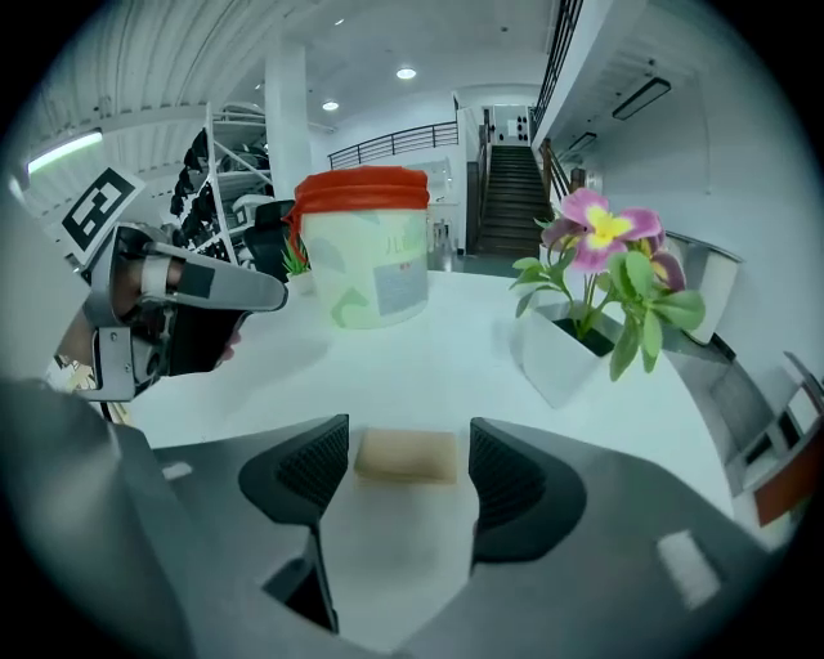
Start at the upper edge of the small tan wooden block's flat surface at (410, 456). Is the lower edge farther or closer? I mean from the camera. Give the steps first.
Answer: Normal (right, down, forward): (-0.07, -0.81, -0.59)
Result: Closer.
